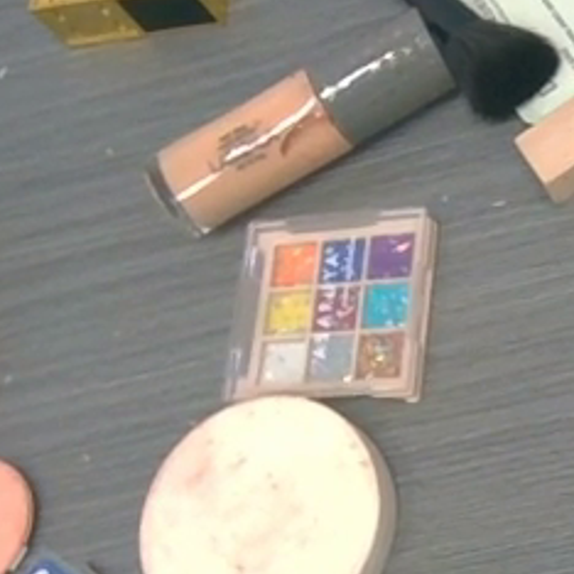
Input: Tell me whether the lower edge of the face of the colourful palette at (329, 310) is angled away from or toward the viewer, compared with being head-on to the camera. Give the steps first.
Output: Normal (right, down, forward): x=-0.52, y=-0.43, z=-0.74
Result: Toward
